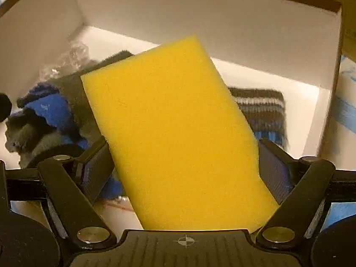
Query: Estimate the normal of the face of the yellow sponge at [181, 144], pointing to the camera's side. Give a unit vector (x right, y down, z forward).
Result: [0.02, -0.29, -0.96]
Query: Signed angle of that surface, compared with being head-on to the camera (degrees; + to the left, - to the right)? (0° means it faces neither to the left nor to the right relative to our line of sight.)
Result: -2
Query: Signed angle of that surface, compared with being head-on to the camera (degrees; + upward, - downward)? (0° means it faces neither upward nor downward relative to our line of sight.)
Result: 15
